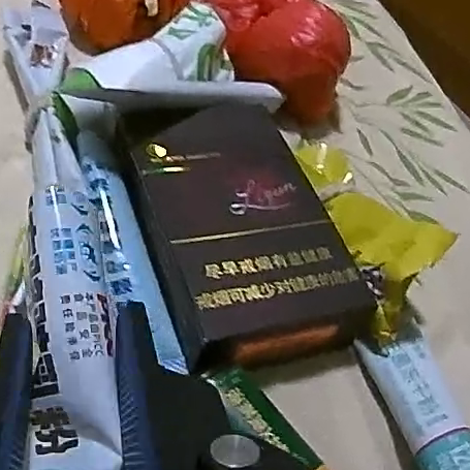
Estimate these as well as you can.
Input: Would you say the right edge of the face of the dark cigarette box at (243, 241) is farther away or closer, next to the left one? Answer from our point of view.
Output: farther away
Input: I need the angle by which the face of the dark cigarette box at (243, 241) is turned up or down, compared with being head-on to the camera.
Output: up by 40 degrees
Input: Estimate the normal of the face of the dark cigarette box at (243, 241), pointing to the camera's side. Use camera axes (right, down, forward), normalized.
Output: (0.25, -0.63, -0.73)
